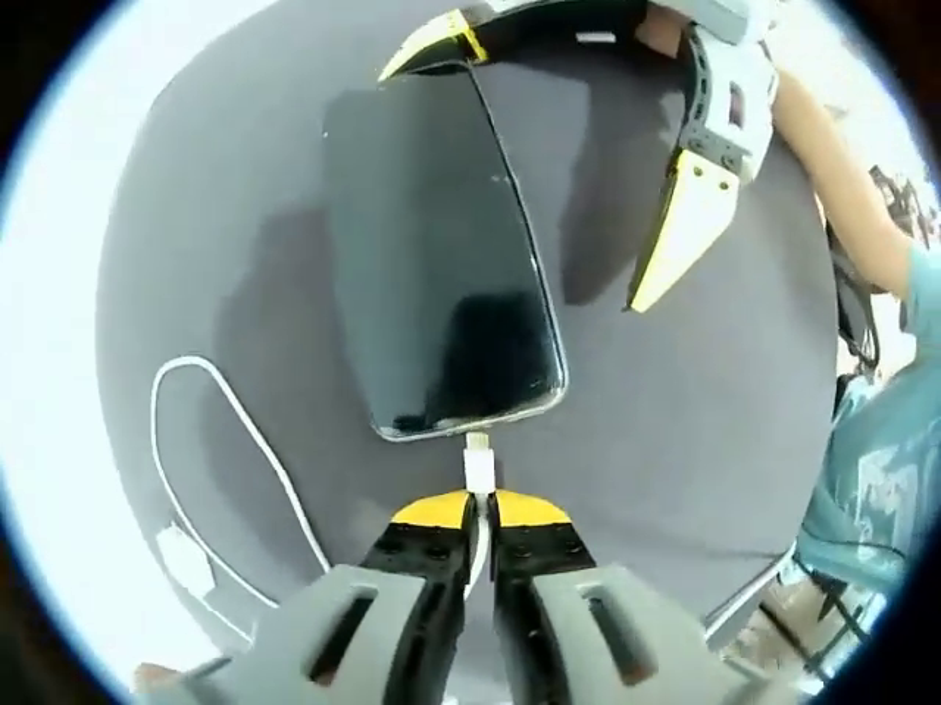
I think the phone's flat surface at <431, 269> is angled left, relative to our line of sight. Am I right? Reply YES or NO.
YES
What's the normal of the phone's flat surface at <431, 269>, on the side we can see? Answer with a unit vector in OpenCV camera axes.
x=-0.09, y=0.04, z=-1.00
